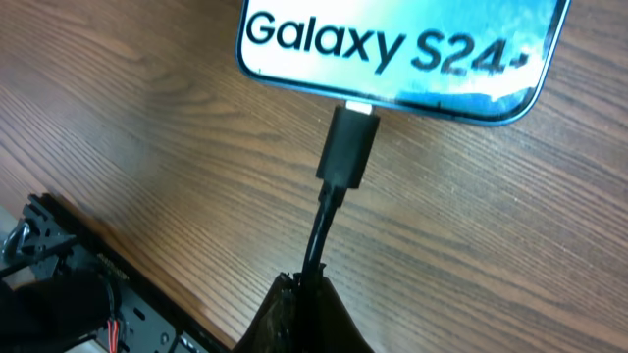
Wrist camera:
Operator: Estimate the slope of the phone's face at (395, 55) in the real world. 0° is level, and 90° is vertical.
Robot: 6°
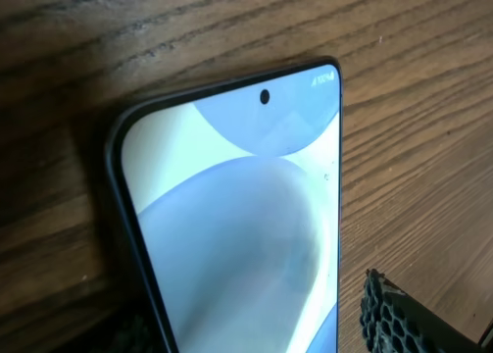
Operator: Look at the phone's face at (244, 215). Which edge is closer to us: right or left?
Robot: the left edge
